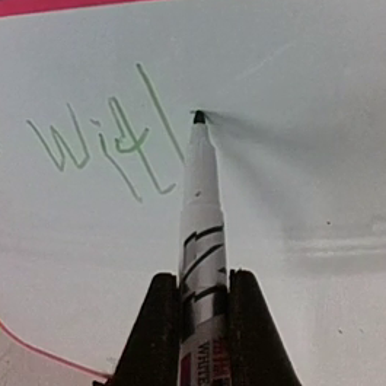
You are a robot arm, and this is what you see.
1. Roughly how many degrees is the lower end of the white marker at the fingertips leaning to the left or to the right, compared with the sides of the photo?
right by 1°
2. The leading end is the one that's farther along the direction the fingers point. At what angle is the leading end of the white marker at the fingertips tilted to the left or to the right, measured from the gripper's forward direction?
left by 1°
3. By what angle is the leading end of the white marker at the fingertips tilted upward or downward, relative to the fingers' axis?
down by 2°
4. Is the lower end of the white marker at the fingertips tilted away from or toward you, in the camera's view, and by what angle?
toward by 46°
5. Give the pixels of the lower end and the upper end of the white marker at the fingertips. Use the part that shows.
column 205, row 385 and column 200, row 111
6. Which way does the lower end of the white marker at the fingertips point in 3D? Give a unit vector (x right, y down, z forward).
(0.00, 0.67, -0.75)
